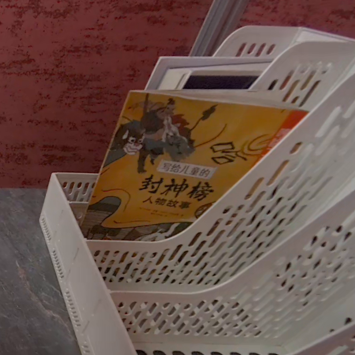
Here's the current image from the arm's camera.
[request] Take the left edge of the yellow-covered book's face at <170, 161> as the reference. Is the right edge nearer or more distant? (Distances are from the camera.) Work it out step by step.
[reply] Normal (right, down, forward): (0.24, 0.49, -0.84)
Result: more distant
